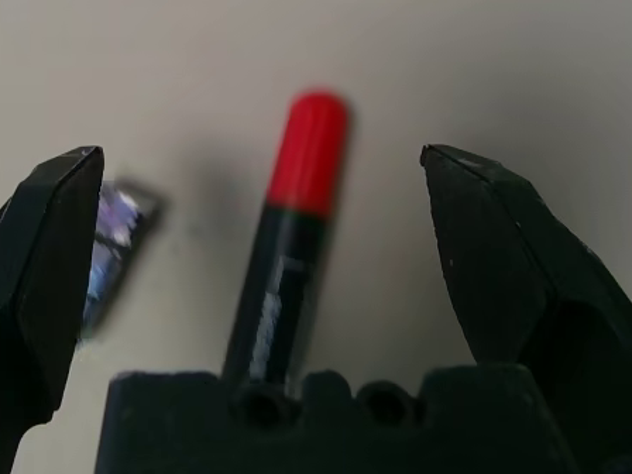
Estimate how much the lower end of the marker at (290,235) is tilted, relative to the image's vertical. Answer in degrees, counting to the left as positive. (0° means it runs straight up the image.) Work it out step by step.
Ends: lower (252,388); upper (325,92)
Result: 14
